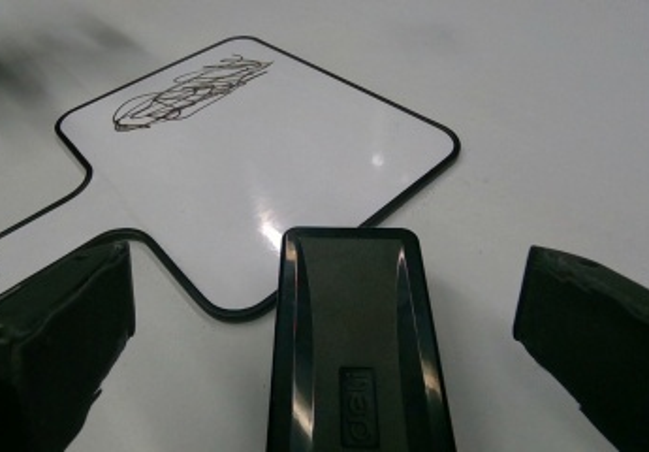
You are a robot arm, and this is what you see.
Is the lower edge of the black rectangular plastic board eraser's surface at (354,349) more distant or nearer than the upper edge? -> Nearer
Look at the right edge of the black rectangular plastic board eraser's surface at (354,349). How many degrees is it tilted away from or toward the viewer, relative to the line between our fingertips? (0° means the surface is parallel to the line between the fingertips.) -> 5° toward
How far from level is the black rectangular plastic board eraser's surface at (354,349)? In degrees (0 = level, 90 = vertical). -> 1°
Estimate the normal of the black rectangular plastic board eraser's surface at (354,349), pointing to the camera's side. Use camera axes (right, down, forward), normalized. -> x=-0.01, y=-0.63, z=-0.77
